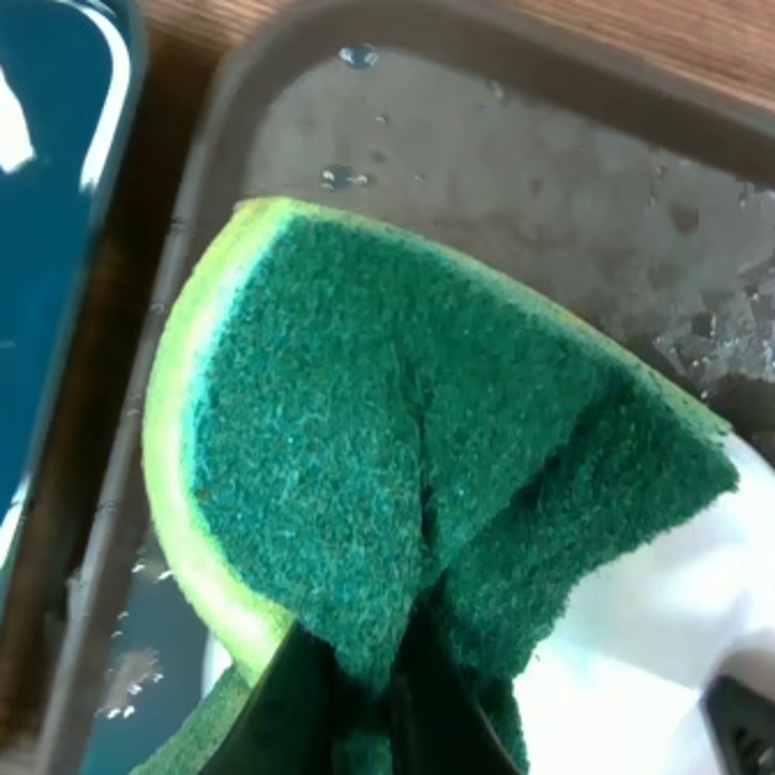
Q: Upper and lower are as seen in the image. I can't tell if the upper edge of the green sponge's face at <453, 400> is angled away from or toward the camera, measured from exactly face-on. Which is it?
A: Away.
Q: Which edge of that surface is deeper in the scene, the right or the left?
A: Right.
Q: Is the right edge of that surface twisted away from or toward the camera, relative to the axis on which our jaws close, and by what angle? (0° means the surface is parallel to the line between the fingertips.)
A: Away by 10 degrees.
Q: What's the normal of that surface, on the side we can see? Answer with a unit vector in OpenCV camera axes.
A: (0.20, -0.16, -0.97)
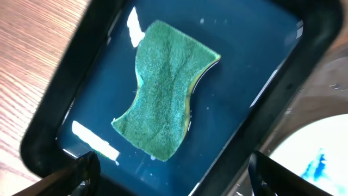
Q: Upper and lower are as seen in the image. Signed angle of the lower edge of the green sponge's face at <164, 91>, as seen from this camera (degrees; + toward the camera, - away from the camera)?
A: -6
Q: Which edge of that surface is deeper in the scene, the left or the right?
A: Left.
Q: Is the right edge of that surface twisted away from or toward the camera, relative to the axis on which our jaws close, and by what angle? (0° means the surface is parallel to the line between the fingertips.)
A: Toward by 5 degrees.
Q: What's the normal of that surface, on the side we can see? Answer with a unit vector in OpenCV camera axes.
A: (-0.09, 0.13, -0.99)
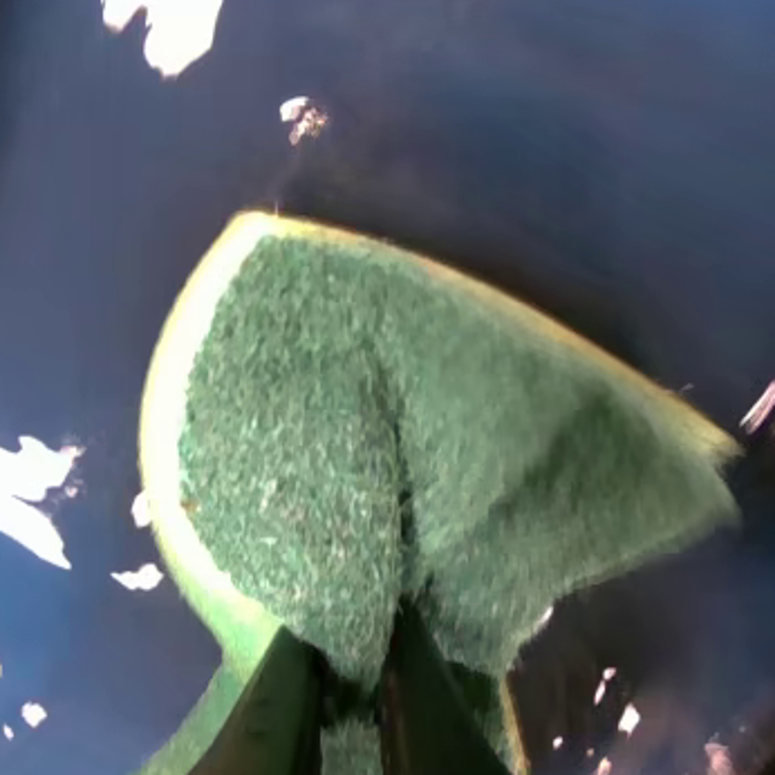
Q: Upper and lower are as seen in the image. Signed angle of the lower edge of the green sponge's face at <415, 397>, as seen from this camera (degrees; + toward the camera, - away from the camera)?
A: -2
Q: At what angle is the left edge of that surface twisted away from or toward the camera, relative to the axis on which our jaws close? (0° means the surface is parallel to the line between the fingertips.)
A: Toward by 3 degrees.
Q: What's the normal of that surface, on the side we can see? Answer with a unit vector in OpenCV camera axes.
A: (0.09, 0.02, -1.00)
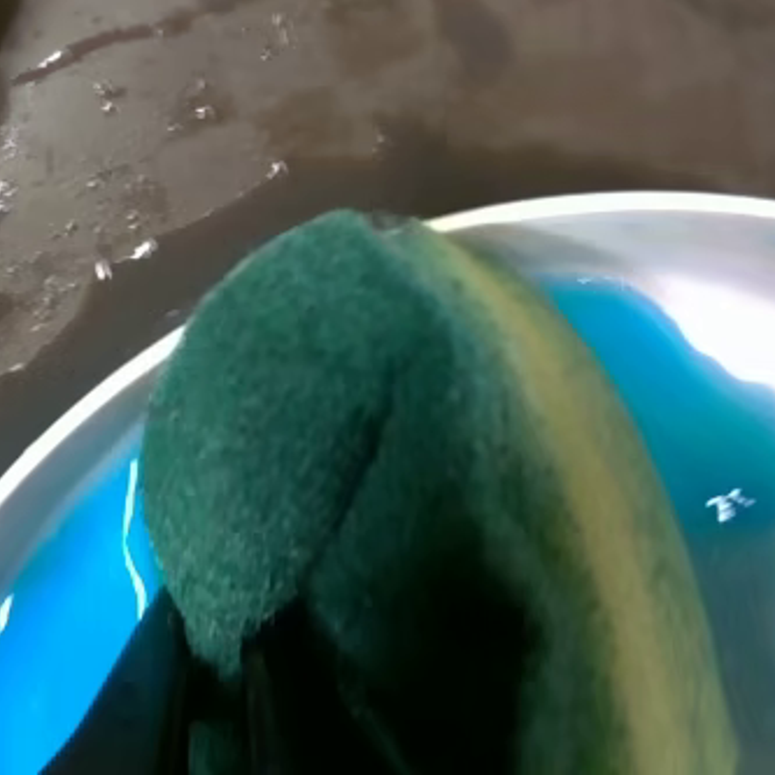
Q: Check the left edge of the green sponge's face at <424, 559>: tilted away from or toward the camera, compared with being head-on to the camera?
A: Toward.
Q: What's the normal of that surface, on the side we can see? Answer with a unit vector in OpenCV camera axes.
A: (0.15, 0.00, -0.99)
